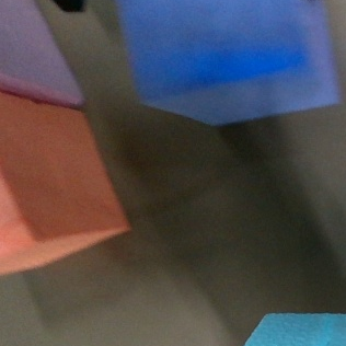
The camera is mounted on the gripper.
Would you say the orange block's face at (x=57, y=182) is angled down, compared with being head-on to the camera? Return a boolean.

False

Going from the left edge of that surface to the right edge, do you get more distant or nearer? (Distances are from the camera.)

More distant

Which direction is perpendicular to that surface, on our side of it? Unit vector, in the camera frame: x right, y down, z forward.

x=0.81, y=-0.39, z=-0.44

